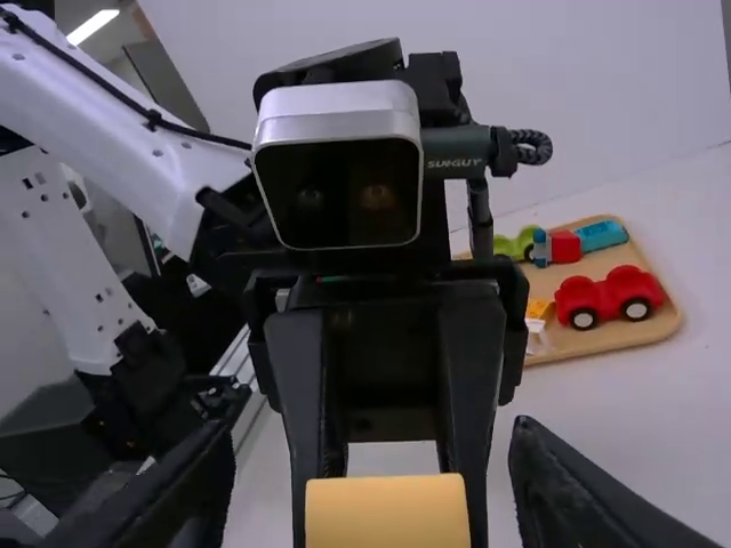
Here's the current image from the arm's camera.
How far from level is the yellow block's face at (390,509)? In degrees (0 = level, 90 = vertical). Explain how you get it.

Normal (right, down, forward): [-0.08, -0.47, -0.88]
Up: [-0.41, -0.82, -0.39]
Result: 41°

